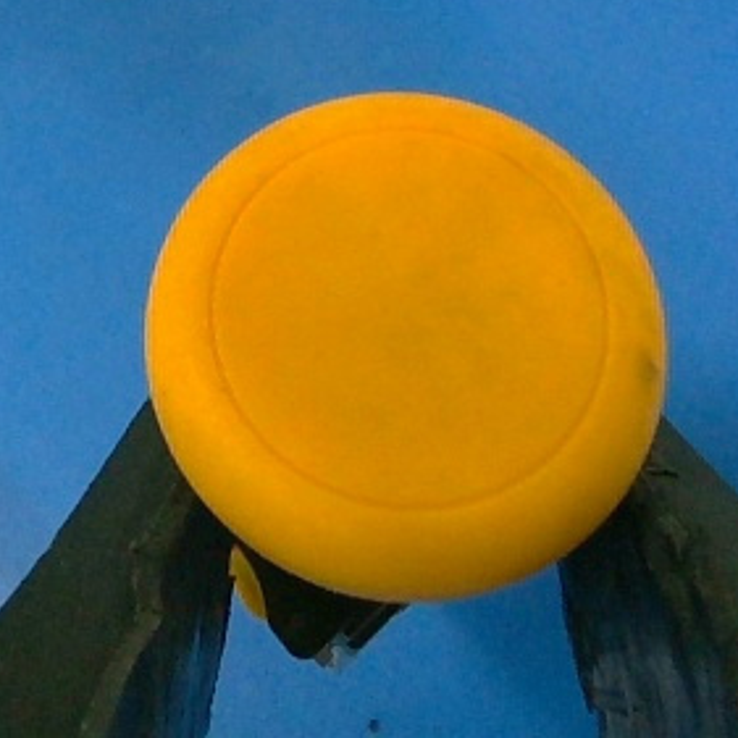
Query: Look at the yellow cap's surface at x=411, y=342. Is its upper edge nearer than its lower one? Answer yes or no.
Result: no
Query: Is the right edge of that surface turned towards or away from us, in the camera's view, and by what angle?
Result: 6° away
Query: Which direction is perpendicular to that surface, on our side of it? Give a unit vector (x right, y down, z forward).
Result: [0.06, -0.31, -0.95]
